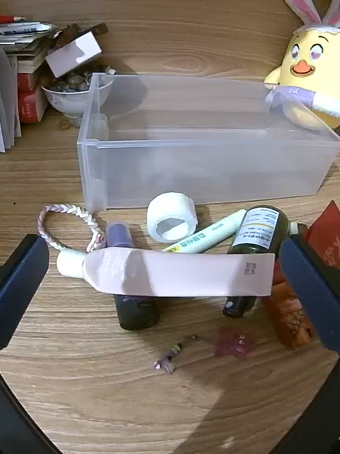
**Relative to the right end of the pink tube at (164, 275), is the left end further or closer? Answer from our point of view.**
Further.

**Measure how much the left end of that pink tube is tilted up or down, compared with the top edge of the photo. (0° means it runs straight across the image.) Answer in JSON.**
{"direction": "up", "degrees": 3}

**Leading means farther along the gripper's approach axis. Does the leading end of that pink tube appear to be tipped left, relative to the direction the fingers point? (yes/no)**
Yes.

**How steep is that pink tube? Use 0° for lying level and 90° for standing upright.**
23°.

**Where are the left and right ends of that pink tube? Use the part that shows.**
(55, 262) and (274, 275)

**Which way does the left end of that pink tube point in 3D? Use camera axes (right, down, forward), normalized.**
(-0.92, 0.02, 0.40)

